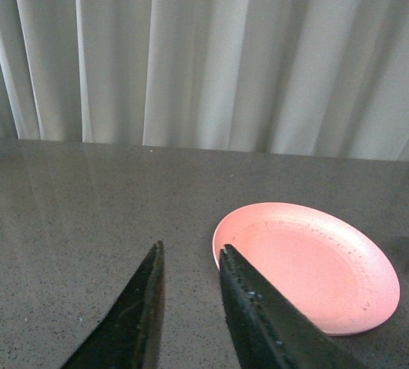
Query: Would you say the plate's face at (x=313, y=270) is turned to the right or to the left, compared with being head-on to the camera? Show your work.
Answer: Normal (right, down, forward): [0.08, -0.85, -0.52]
Result: To the right
